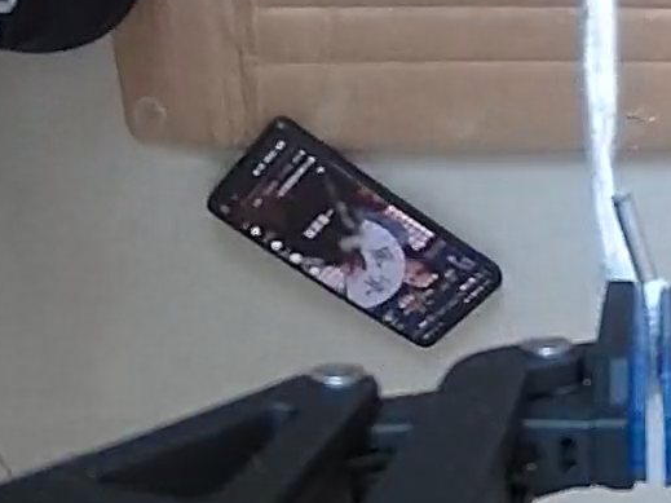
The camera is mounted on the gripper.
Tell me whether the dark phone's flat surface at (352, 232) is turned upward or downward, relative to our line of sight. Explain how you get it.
Normal (right, down, forward): (-0.06, 0.60, -0.80)
Result: downward

